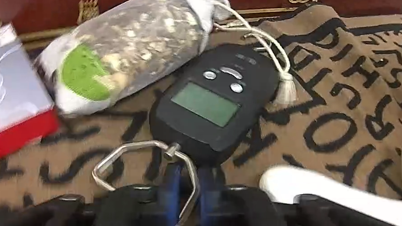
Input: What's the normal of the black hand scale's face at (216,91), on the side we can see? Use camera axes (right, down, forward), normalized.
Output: x=0.18, y=-0.61, z=-0.77
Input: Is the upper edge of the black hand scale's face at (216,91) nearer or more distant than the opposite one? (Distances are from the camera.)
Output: More distant
